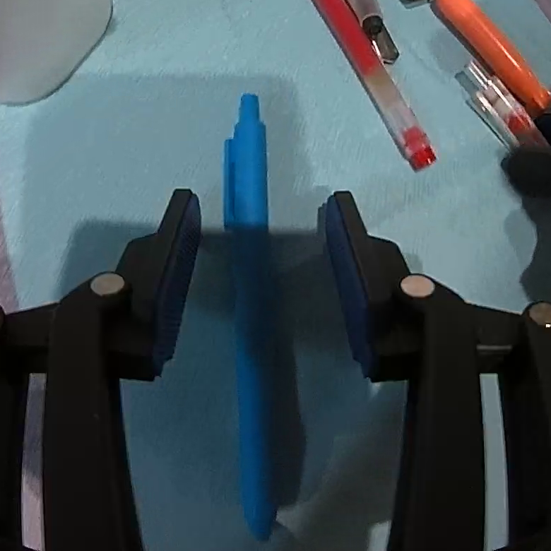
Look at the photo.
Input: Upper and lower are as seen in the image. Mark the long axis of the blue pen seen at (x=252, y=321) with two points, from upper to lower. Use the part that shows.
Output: (x=244, y=93) and (x=264, y=540)
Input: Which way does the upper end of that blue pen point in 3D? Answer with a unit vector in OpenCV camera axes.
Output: [-0.05, -1.00, 0.06]
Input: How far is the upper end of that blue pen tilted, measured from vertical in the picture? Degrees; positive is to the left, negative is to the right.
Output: 3
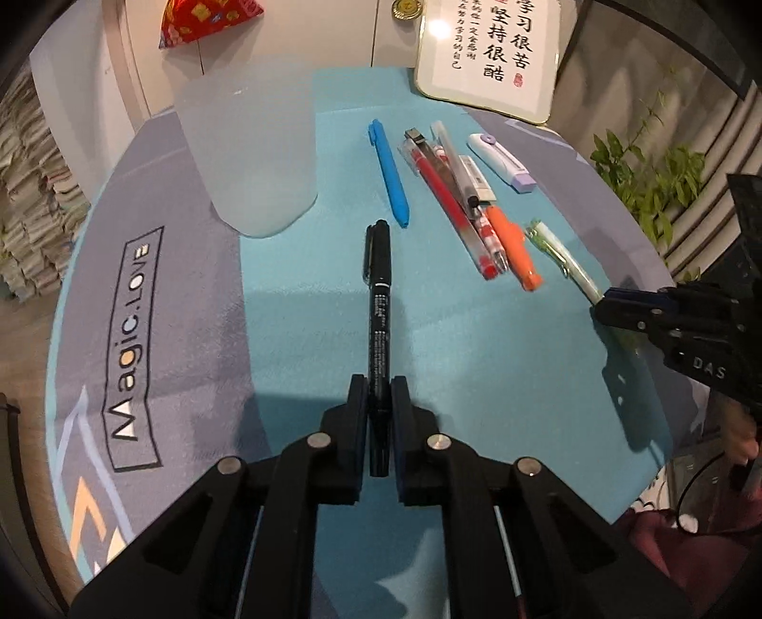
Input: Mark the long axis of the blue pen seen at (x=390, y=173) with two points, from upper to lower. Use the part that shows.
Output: (x=373, y=119) and (x=405, y=228)
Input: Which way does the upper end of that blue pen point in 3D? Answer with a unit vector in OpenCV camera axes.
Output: [-0.15, -0.89, 0.43]
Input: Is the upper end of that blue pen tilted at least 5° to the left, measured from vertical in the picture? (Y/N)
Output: Y
